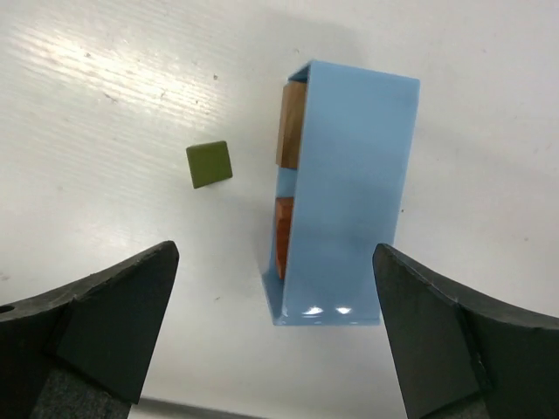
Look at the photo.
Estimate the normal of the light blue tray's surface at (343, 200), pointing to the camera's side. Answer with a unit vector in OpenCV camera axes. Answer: (0.15, 0.22, -0.96)
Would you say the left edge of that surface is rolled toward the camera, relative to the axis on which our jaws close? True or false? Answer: true
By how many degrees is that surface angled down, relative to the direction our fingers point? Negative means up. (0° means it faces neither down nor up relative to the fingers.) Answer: -37
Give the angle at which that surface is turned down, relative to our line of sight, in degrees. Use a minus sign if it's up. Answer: 12
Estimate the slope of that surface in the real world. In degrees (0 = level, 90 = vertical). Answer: 1°
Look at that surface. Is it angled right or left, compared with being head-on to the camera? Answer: right
